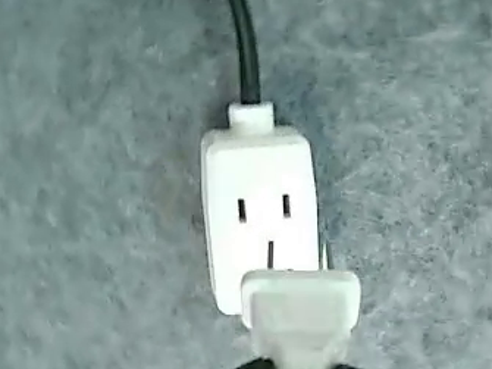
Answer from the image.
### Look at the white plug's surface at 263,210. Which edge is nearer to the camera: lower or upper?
the upper edge

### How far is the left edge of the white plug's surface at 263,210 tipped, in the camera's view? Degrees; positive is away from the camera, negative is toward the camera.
0

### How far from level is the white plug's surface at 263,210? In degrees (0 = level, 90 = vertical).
2 degrees

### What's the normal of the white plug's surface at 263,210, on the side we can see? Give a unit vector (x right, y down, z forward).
[-0.03, 0.24, -0.97]

